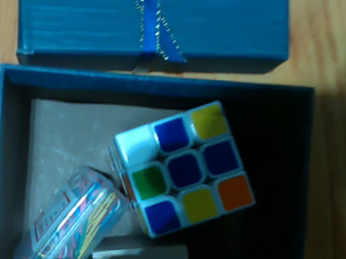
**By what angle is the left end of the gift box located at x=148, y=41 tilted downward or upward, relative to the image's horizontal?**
1 degree up.

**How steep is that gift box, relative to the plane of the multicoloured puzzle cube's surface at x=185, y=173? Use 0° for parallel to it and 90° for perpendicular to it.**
0 degrees.

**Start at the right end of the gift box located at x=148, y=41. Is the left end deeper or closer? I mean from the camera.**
Closer.

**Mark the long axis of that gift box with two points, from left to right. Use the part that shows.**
x=17, y=40 and x=290, y=43

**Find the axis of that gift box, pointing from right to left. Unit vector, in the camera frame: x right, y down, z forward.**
x=-0.98, y=-0.03, z=-0.20

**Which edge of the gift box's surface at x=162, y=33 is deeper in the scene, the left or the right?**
Right.

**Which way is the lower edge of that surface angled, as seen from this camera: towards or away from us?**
Towards.

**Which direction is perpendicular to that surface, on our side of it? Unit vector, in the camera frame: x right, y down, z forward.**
x=0.22, y=-0.11, z=-0.97

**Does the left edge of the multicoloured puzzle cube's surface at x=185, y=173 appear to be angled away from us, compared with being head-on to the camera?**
No.

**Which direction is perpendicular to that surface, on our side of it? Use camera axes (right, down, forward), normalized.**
x=0.20, y=-0.13, z=-0.97

